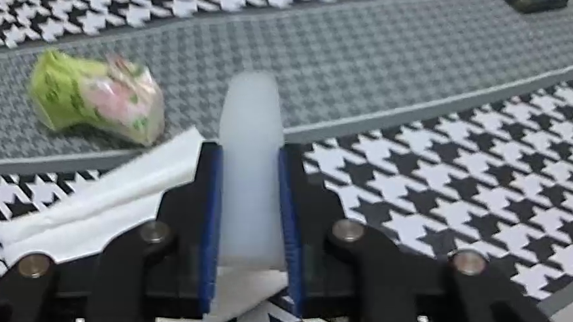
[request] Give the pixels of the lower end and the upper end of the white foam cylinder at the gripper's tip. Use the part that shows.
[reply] 255,270 and 249,72
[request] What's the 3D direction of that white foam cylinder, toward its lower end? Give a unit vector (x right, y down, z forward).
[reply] (0.08, 0.76, -0.65)
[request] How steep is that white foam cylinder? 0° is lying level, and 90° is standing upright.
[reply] 6 degrees
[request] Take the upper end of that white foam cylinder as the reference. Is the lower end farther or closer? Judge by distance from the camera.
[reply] closer
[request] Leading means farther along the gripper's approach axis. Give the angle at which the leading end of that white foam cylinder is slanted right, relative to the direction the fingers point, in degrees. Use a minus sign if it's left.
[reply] -1
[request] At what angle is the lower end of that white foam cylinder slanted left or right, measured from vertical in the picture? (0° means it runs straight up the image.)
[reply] right by 2 degrees
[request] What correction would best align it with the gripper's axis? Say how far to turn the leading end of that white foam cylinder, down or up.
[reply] turn it down by 19 degrees
